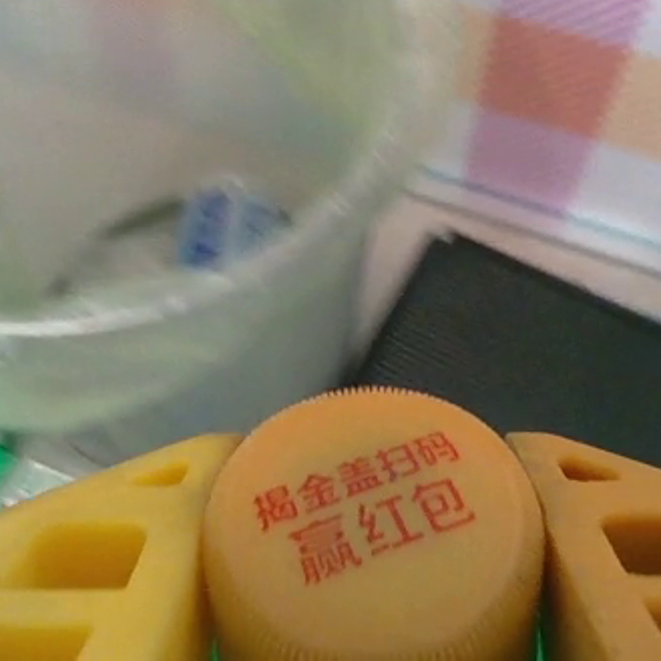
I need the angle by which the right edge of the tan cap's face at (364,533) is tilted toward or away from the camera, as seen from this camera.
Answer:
toward by 3 deg
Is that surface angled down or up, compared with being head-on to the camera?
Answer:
up
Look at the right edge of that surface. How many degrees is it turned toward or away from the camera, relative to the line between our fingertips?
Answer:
toward by 2 deg
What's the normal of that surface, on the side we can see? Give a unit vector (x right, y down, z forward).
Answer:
(-0.07, -0.70, -0.71)
